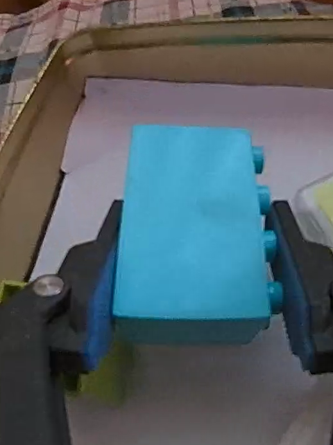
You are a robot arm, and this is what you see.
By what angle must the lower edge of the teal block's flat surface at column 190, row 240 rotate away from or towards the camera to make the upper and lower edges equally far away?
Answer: Turn it away from the camera by 25°.
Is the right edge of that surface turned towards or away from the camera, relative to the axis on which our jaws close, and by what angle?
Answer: Away by 3°.
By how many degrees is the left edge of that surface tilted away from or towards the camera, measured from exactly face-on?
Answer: Towards by 3°.
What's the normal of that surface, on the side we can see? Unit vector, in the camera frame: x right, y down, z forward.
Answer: (0.00, -0.46, -0.89)
